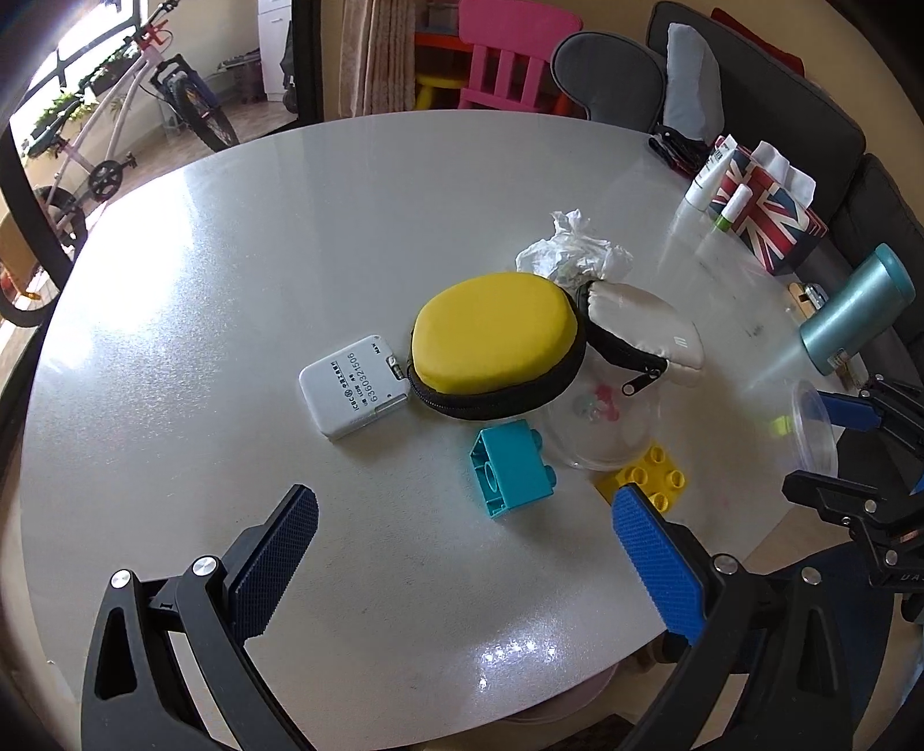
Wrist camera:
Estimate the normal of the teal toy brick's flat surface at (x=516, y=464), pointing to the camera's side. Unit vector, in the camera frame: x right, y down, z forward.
[0.09, -0.49, -0.87]
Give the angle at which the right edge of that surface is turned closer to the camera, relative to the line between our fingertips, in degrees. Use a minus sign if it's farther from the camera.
-5
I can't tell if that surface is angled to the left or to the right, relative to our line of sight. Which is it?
Right
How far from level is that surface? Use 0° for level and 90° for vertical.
1 degree
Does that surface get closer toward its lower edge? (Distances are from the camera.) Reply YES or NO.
YES
